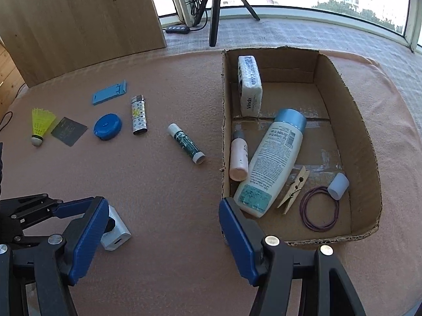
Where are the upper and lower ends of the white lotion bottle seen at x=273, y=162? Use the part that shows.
x=294, y=110 and x=246, y=212
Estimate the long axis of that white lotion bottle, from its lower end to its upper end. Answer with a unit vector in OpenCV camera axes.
x=0.53, y=-0.77, z=0.36
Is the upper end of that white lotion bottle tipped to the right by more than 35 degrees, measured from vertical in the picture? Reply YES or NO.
NO
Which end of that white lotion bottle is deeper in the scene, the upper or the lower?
the upper end
